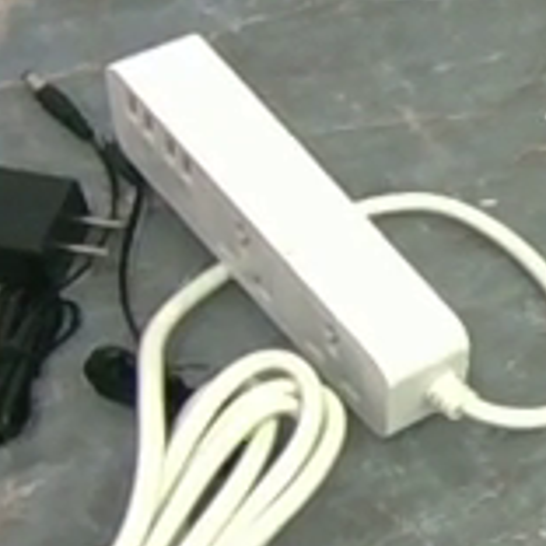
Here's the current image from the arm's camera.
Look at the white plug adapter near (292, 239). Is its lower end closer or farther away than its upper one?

Closer.

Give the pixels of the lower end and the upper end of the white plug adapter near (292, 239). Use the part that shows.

(438, 407) and (132, 54)

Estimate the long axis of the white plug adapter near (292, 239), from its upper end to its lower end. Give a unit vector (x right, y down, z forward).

[0.52, 0.69, -0.50]

